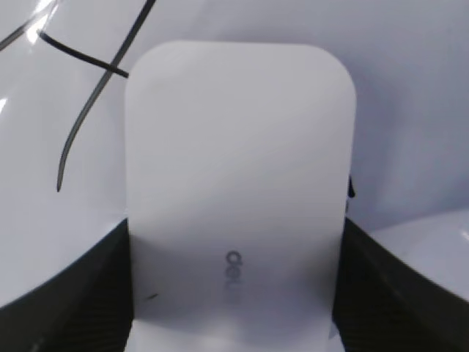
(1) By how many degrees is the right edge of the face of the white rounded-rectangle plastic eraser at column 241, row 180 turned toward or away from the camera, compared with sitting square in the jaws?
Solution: Toward by 2 degrees
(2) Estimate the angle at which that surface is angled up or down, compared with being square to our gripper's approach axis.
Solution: Up by 14 degrees
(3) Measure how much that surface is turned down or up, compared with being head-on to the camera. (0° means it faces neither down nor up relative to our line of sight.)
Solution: Down by 13 degrees
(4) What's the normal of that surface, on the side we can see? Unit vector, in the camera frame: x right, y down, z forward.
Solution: (-0.01, 0.21, -0.98)
